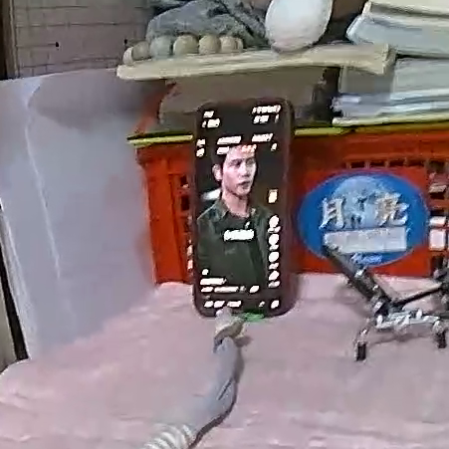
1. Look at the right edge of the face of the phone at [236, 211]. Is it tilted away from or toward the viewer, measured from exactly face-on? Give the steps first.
Normal (right, down, forward): (-0.44, 0.05, -0.90)
Result: Toward the viewer.
